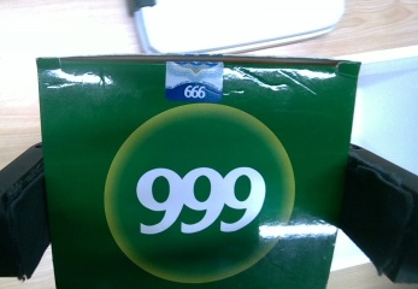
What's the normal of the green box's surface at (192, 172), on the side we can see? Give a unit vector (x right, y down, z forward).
(0.23, 0.18, -0.96)
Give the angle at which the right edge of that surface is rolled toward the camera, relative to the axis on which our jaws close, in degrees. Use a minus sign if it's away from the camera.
-4
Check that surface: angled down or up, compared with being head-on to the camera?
Down
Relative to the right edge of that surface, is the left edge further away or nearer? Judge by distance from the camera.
Nearer
